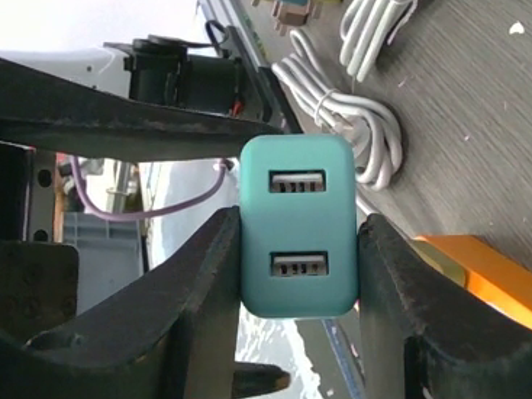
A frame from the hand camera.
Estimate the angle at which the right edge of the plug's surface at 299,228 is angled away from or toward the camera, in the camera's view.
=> 3° toward.
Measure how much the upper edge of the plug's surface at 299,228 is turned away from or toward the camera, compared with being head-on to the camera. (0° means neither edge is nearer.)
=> 1° away.
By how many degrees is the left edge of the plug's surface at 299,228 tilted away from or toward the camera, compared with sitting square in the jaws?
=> 2° away.
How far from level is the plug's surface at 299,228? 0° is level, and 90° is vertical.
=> 65°.
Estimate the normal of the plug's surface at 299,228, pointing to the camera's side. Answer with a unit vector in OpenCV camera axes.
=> x=-0.10, y=-0.07, z=-0.99
